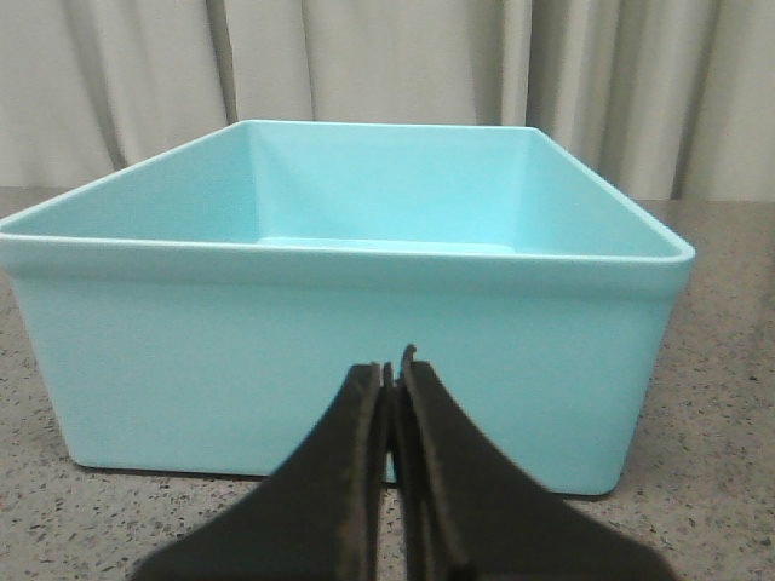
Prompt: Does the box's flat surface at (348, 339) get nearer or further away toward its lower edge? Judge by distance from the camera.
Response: further away

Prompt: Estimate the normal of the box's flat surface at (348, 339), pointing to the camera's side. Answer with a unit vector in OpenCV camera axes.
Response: x=-0.06, y=0.48, z=-0.87

